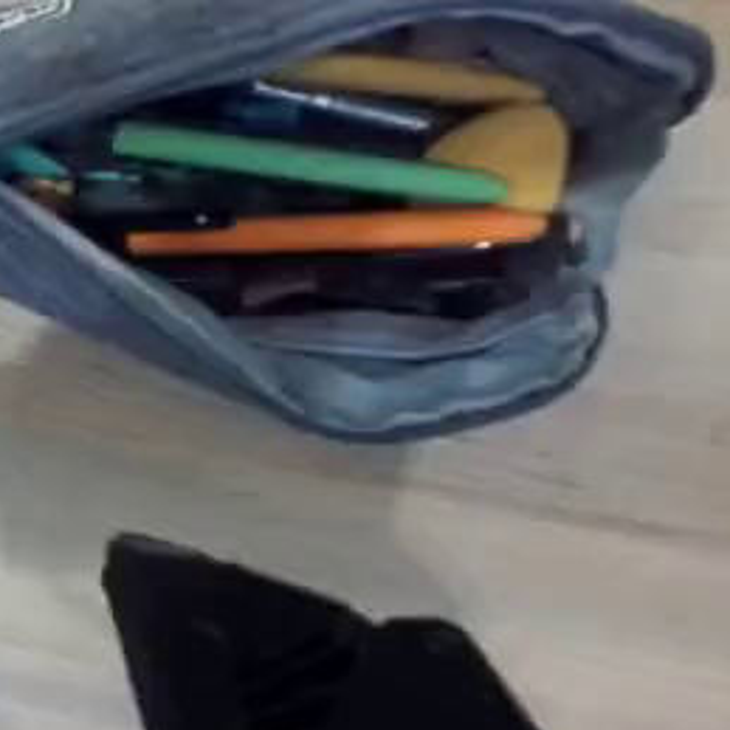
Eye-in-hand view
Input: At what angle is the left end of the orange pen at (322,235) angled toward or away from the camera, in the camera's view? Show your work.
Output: Ends: left (128,245); right (547,223)
Axis, right to left (right, down, forward): [-1.00, -0.01, -0.10]
Result: 4° toward
